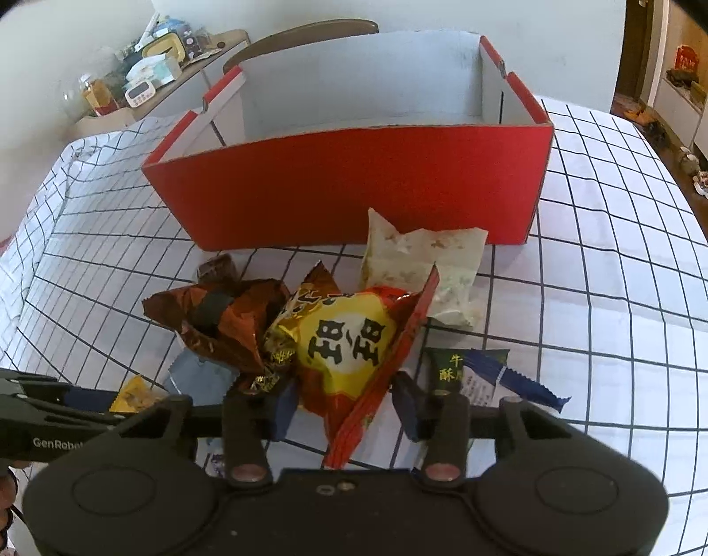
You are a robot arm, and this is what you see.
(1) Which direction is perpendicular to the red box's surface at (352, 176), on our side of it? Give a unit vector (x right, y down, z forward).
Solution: [-0.12, 0.87, -0.49]
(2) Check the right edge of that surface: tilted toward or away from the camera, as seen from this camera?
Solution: toward
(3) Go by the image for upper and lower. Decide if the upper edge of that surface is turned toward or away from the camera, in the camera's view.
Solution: toward
